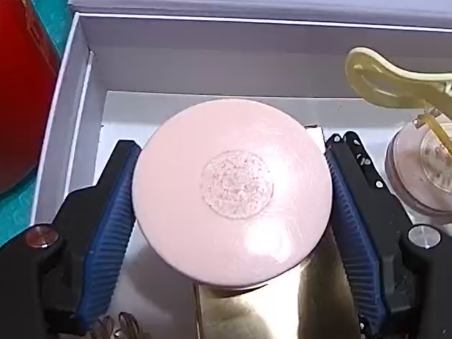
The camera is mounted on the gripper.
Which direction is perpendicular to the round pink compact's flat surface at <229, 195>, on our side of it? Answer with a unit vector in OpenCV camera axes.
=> [0.03, -0.30, -0.95]
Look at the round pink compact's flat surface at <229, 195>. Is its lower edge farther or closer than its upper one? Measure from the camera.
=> closer
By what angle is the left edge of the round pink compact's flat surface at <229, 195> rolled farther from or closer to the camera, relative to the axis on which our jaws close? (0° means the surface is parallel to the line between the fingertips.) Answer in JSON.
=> {"direction": "closer", "degrees": 1}
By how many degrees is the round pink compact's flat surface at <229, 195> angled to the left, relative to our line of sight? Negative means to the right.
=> -2
